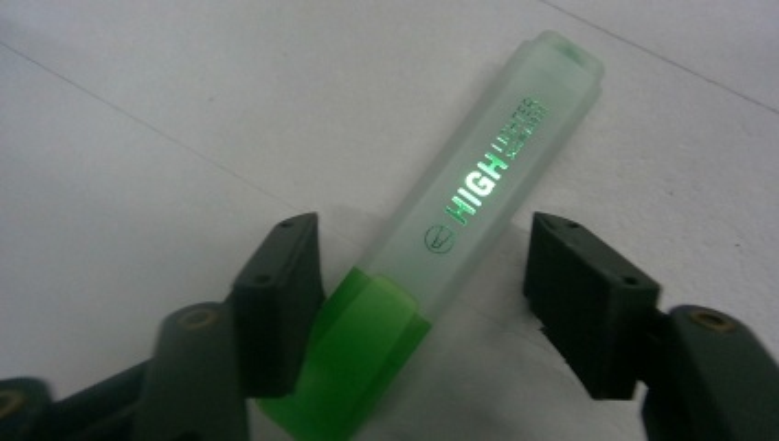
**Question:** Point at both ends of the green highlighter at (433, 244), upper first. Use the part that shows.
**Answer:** (576, 46) and (293, 436)

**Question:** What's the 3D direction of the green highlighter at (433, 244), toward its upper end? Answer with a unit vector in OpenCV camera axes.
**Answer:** (0.59, -0.79, 0.14)

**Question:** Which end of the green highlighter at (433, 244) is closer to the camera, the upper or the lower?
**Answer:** Lower

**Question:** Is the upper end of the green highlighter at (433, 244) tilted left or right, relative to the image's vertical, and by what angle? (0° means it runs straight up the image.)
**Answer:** 36 degrees right

